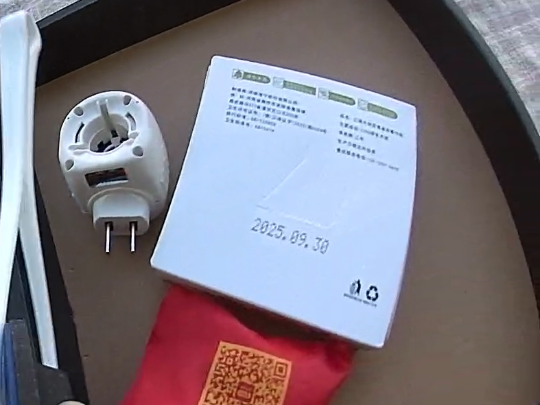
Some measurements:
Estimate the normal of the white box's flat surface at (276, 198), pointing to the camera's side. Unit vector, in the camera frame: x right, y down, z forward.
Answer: [0.08, -0.31, -0.95]
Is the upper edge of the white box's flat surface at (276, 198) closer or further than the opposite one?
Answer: further
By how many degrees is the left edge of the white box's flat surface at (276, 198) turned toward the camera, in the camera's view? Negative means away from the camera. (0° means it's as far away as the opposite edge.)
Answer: 6
